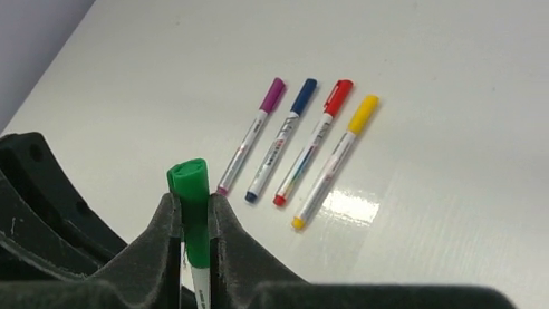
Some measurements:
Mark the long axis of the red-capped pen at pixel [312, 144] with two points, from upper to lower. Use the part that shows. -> [347, 79] and [278, 206]
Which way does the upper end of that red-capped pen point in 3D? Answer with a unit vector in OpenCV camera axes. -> (0.47, -0.83, 0.30)
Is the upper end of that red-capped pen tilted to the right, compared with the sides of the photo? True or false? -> True
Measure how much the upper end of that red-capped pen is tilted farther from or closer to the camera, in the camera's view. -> Farther from the camera by 21°
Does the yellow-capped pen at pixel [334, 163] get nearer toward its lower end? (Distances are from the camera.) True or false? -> True
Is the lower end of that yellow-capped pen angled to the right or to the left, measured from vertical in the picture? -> To the left
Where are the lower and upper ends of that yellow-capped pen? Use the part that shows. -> [295, 229] and [374, 95]
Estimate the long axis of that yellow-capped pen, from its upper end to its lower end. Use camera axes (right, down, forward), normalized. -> (-0.51, 0.82, -0.26)
